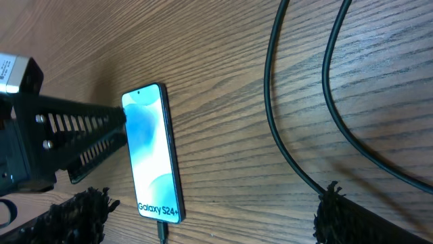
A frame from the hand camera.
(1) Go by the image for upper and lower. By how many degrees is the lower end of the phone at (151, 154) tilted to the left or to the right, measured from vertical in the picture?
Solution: 9 degrees to the right
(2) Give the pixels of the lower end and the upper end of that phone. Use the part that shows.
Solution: (163, 227) and (140, 84)
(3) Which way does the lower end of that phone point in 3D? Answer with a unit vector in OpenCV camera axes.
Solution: x=0.16, y=0.99, z=0.00
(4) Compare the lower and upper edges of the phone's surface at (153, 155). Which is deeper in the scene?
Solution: the lower edge
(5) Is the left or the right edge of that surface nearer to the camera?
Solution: the right edge
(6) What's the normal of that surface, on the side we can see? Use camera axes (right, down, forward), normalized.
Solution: x=-0.55, y=0.09, z=-0.83
